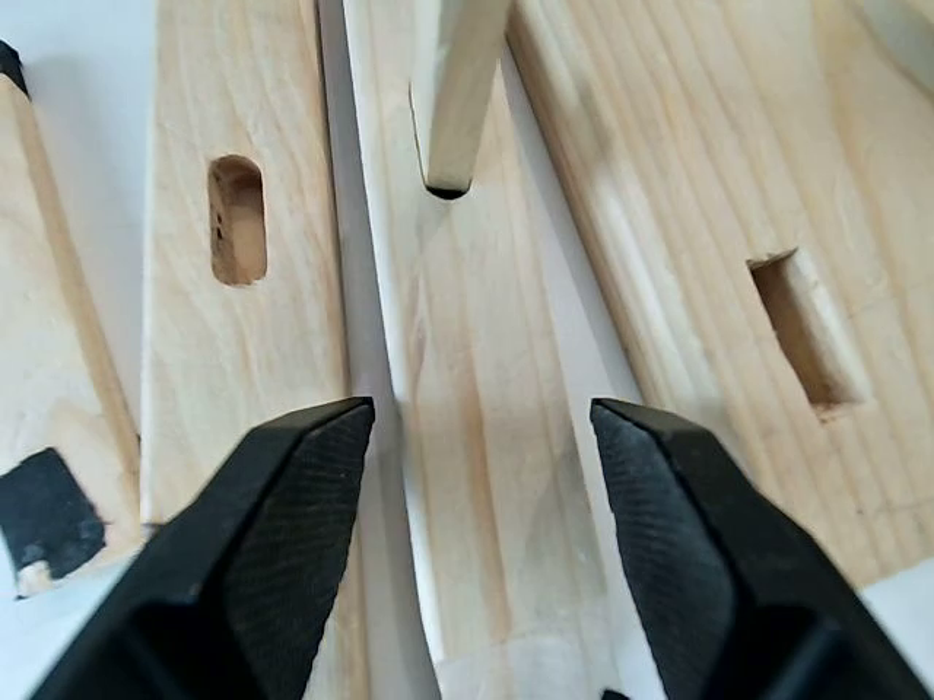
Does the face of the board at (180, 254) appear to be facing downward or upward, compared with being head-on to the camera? Upward
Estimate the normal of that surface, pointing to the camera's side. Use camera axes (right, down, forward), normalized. x=0.12, y=-0.28, z=-0.95
